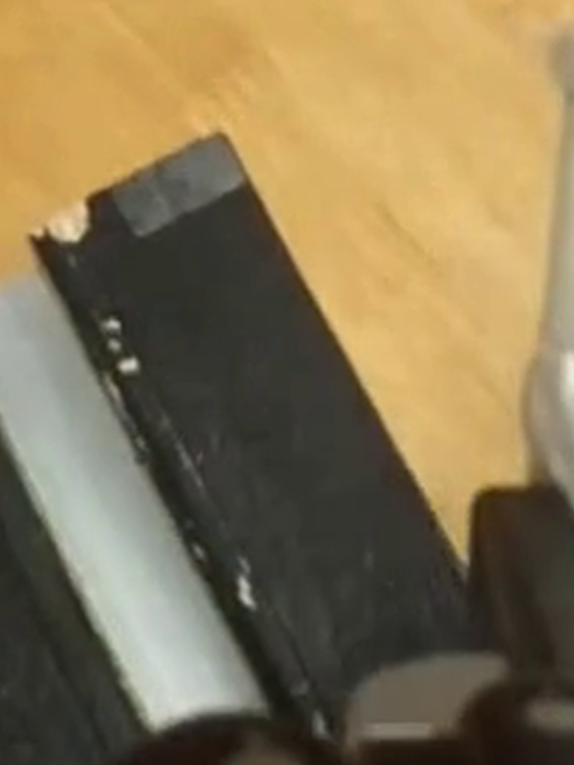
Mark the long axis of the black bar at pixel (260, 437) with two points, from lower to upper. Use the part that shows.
(400, 695) and (121, 179)

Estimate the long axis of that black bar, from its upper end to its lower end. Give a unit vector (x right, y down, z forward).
[0.47, 0.85, -0.24]

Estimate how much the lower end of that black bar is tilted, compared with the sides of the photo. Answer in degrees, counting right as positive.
28

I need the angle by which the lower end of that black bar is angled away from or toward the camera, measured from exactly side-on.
13° toward

